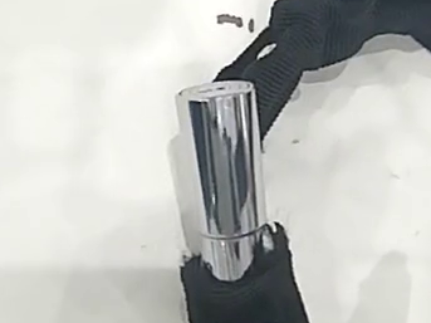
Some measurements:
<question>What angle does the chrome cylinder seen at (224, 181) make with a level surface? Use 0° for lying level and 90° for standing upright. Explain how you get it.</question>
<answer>Ends: lower (229, 281); upper (220, 82)
Axis, upper to lower (right, down, forward): (0.05, 0.95, 0.31)
Up: (0.05, -0.27, -0.96)
Result: 34°.</answer>
